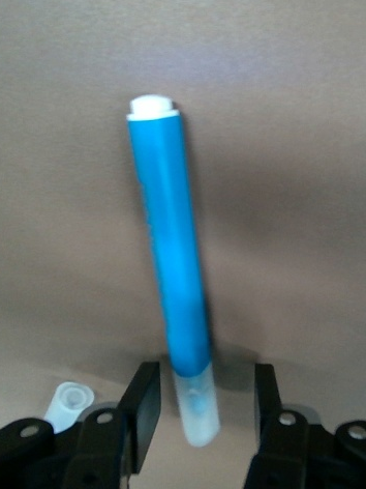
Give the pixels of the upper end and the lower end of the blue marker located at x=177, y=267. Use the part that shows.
x=152, y=95 and x=204, y=445

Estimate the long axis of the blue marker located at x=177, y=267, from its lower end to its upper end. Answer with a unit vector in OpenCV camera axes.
[-0.13, -0.92, -0.36]

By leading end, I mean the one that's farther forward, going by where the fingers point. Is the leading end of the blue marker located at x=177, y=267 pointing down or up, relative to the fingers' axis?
Down

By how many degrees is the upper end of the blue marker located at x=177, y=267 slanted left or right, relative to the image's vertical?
Left by 8 degrees

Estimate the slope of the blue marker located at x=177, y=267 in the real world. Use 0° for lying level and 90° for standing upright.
1 degree

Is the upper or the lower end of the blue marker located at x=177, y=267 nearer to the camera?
Upper

